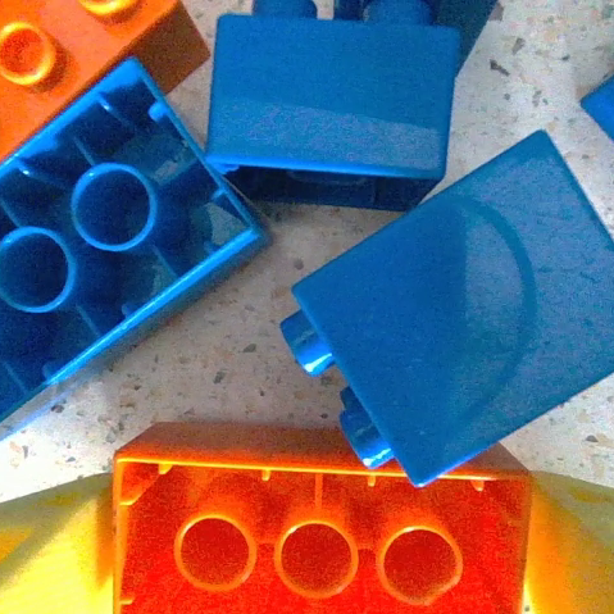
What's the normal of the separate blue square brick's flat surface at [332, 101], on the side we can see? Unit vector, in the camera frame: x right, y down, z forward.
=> (-0.09, 0.05, -0.99)
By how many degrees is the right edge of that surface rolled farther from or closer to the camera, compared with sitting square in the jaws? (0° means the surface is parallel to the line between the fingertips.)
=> closer by 4 degrees
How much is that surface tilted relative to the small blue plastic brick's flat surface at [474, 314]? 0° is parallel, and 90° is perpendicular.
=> 1 degree
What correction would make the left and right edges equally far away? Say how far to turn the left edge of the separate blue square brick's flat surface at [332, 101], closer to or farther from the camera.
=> turn it closer to the camera by 2 degrees
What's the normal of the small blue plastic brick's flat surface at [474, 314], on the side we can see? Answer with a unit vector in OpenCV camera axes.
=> (-0.10, 0.05, -0.99)
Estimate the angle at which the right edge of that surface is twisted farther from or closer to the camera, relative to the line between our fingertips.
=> closer by 4 degrees
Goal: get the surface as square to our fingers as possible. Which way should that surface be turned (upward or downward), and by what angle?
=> turn it down by 23 degrees
